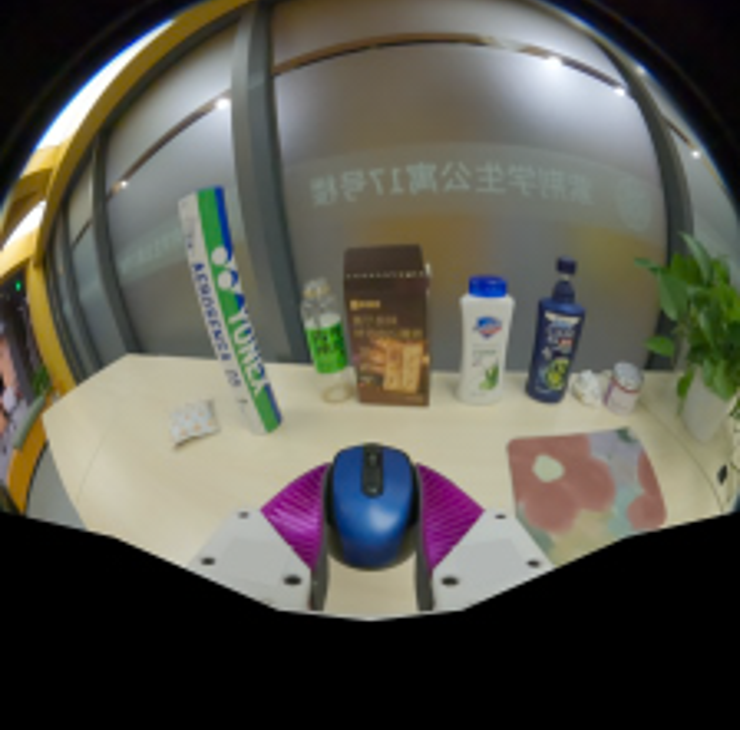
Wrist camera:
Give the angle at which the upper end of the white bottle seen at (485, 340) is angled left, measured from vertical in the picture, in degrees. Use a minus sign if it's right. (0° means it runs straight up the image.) -5
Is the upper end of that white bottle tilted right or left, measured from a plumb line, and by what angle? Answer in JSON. {"direction": "right", "degrees": 1}
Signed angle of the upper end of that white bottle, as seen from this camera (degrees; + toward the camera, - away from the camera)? 25
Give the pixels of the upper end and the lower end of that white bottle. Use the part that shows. (488, 275) and (478, 404)
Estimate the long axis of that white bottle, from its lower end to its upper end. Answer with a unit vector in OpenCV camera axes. x=-0.09, y=-0.87, z=-0.48
